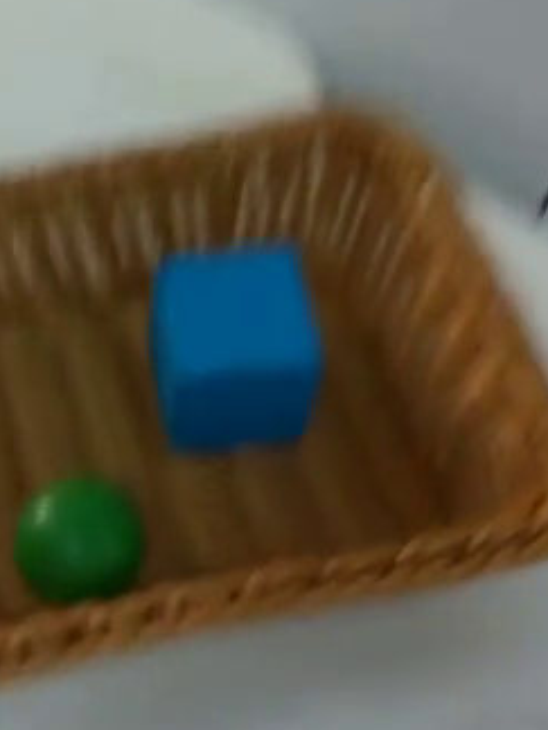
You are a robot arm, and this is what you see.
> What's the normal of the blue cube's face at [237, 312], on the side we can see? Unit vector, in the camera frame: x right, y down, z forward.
[0.09, -0.60, -0.79]
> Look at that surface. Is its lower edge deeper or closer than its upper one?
closer
